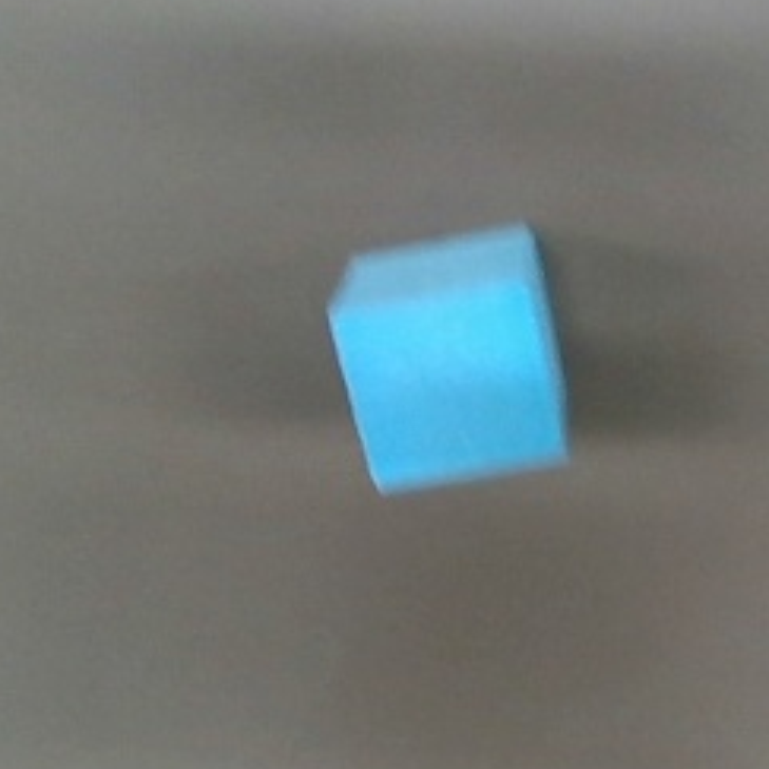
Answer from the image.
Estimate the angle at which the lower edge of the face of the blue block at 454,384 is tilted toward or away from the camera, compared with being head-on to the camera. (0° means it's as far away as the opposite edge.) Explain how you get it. Normal (right, down, forward): (-0.11, 0.39, -0.92)
Result: Away by 23°.
